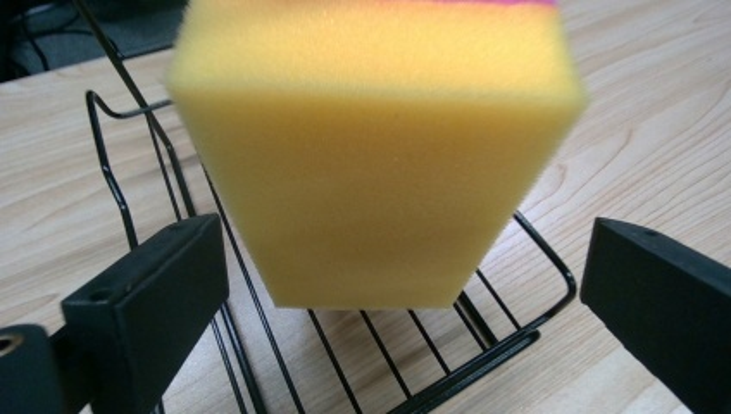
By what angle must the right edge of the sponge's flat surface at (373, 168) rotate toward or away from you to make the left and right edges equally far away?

0 deg

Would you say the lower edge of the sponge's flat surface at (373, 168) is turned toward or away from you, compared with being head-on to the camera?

away

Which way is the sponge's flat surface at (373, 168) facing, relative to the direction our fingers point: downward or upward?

down

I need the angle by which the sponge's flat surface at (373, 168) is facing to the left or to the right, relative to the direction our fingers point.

left by 1 deg

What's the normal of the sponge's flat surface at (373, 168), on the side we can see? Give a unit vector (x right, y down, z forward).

[-0.01, 0.84, -0.54]

